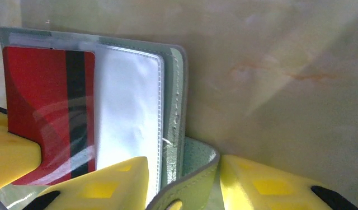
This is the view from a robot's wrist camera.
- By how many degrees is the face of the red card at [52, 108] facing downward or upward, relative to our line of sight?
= 21 degrees down
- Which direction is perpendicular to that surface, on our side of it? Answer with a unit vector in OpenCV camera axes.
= (-0.06, 0.31, -0.95)
